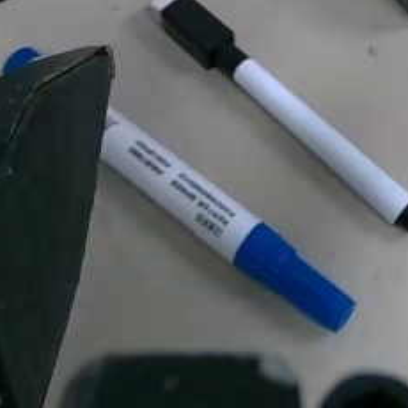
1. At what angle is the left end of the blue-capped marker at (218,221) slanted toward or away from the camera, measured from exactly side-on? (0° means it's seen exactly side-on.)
17° away
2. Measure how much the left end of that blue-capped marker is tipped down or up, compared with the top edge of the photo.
38° up
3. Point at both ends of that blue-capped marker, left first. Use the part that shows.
(96,124) and (346,322)
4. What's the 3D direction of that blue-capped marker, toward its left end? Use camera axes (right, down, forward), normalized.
(-0.75, -0.58, 0.31)
